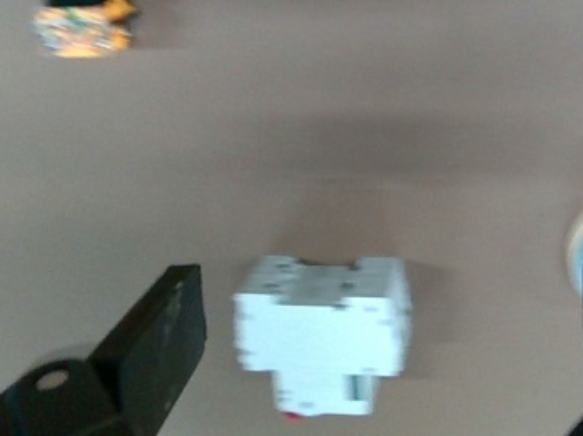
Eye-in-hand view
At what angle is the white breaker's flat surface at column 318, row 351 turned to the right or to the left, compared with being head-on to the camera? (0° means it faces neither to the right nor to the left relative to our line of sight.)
to the left by 18°
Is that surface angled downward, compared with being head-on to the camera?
yes
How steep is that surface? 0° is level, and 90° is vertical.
1°
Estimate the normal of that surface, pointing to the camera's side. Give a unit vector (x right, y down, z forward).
(-0.30, 0.45, -0.84)
